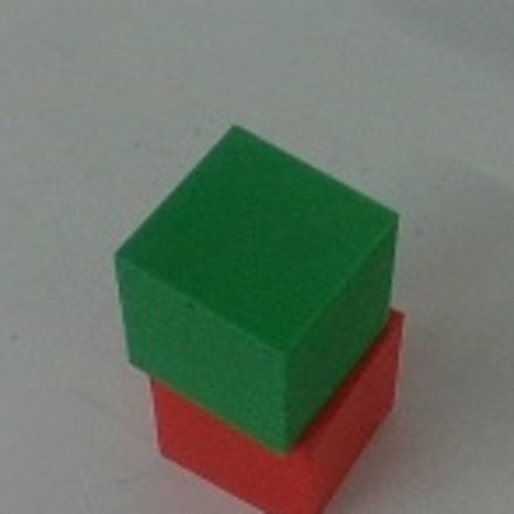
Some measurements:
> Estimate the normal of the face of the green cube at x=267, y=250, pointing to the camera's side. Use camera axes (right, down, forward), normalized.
(0.01, -0.50, -0.87)
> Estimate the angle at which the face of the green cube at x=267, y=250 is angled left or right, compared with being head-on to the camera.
1° right
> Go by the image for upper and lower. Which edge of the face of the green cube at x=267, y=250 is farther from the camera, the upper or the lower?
upper
